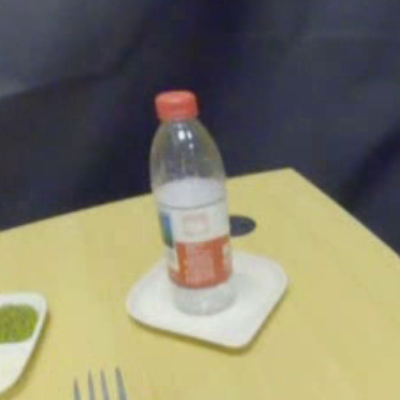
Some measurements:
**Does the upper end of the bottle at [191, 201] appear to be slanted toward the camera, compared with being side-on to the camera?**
yes

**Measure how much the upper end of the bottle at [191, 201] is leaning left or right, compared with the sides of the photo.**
left by 6°

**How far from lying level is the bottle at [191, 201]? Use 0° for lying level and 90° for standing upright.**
81°

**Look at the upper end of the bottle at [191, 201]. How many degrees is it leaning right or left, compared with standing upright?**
right by 4°

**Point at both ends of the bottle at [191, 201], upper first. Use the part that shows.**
[177, 90] and [202, 314]

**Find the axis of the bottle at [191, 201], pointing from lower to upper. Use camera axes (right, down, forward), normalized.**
(-0.07, -0.96, -0.26)

